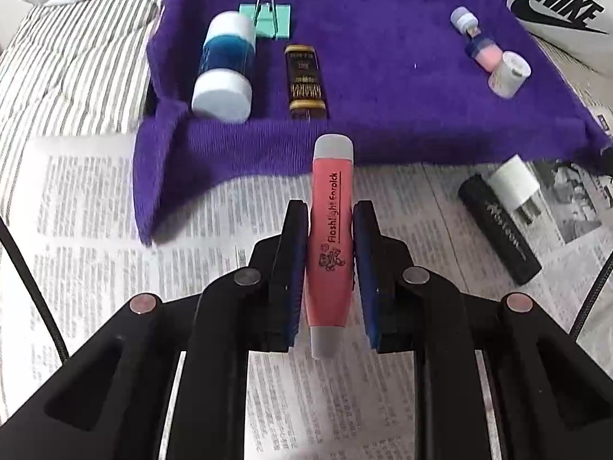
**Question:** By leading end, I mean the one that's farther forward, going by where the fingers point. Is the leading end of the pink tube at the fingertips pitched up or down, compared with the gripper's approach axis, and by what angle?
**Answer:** 47 deg up.

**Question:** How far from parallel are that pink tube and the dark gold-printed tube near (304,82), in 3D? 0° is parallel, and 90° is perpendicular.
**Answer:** 14 deg.

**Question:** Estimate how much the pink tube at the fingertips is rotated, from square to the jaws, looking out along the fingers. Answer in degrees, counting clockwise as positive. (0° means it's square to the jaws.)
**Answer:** 3

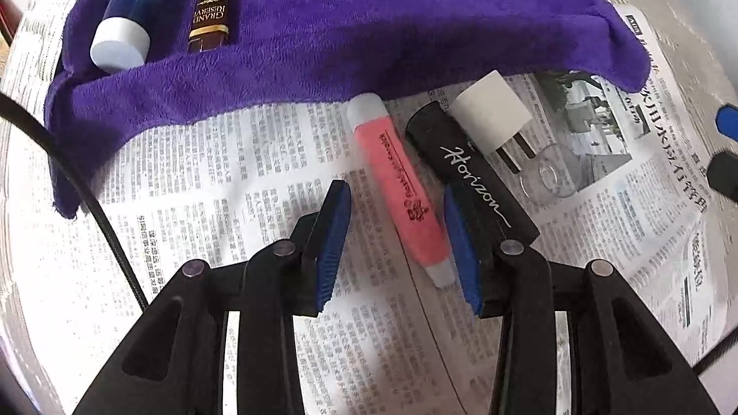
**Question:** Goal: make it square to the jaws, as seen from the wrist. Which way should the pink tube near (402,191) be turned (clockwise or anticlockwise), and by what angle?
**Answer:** Turn it 29 deg clockwise.

